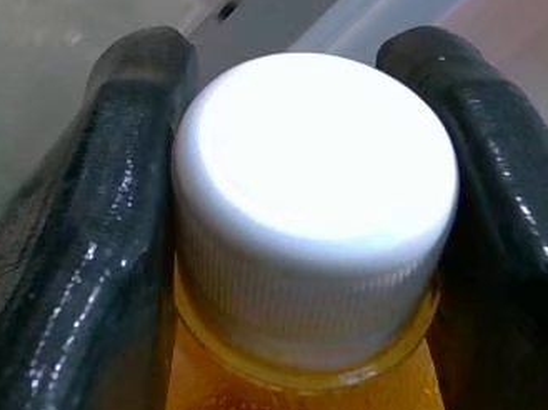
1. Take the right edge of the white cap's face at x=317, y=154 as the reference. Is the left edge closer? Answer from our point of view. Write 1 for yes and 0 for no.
1
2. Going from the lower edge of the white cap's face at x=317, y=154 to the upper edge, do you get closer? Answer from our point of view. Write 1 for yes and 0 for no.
0
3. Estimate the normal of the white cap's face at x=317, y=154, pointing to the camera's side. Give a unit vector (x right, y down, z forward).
x=0.08, y=-0.52, z=-0.85
